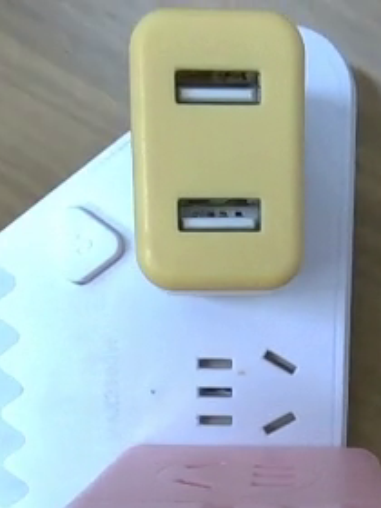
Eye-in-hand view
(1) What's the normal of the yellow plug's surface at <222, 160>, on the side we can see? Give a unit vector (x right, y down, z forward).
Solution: [-0.12, 0.00, -0.99]
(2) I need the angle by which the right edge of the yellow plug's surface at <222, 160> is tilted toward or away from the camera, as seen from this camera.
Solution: 4 degrees toward the camera.
